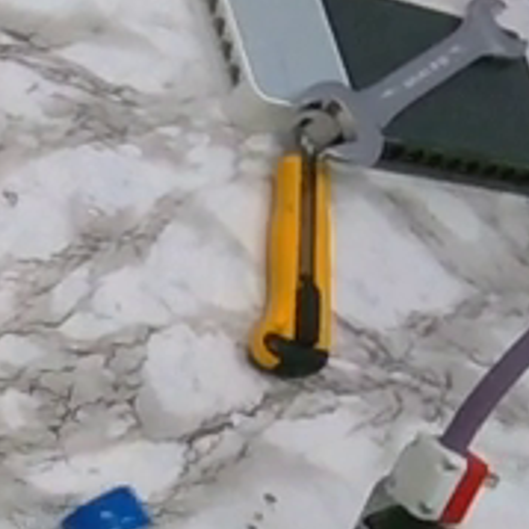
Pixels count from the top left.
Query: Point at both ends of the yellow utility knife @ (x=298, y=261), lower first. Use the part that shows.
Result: (x=292, y=377) and (x=304, y=140)
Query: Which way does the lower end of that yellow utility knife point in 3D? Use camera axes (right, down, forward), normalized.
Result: [-0.04, 0.72, -0.69]
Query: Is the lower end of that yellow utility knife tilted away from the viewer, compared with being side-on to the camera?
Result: no
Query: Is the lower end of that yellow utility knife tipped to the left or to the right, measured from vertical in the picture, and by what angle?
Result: left by 3 deg
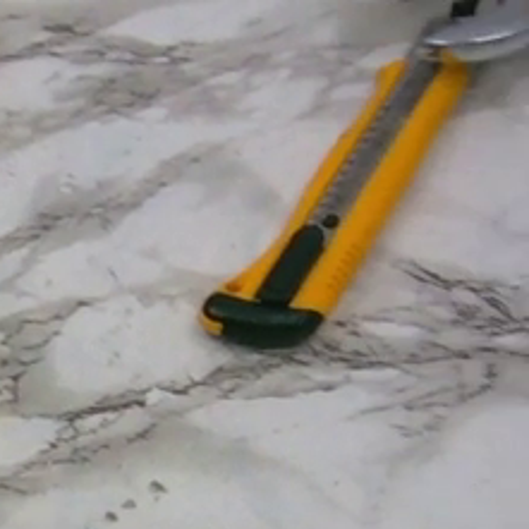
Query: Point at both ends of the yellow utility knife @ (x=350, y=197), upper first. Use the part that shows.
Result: (x=477, y=5) and (x=250, y=352)
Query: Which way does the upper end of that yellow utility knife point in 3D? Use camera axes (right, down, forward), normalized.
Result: [0.41, -0.72, 0.56]
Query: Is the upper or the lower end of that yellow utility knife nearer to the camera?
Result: lower
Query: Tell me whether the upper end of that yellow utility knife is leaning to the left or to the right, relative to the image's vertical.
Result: right
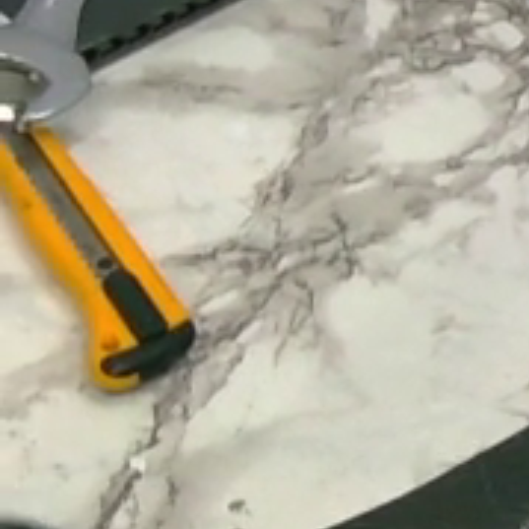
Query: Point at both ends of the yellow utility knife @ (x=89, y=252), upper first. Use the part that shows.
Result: (x=9, y=125) and (x=164, y=371)
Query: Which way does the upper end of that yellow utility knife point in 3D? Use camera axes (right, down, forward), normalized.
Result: [-0.44, -0.75, 0.49]
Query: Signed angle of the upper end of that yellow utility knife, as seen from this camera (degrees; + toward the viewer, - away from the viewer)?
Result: -33
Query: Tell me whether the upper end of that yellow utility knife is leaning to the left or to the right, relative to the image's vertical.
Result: left
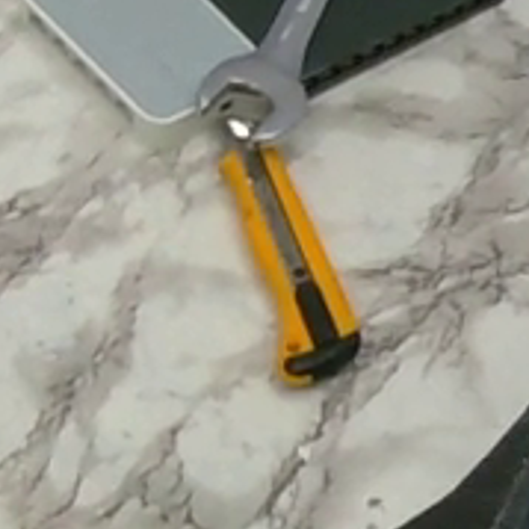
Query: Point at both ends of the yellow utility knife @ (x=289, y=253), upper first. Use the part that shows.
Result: (x=238, y=128) and (x=338, y=374)
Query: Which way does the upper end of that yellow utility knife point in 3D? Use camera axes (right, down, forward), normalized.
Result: [-0.30, -0.81, 0.51]
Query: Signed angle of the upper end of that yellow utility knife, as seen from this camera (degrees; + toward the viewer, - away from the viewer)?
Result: -31
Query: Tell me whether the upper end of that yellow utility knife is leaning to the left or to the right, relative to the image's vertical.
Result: left
